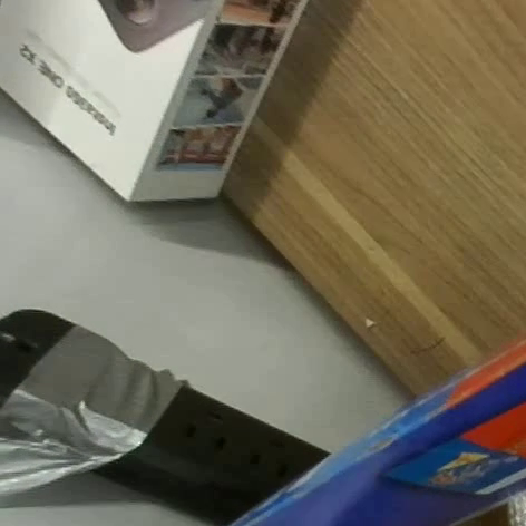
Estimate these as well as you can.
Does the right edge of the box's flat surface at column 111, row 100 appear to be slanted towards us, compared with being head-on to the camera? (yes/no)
yes

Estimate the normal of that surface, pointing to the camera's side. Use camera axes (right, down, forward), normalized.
(-0.68, 0.15, -0.72)

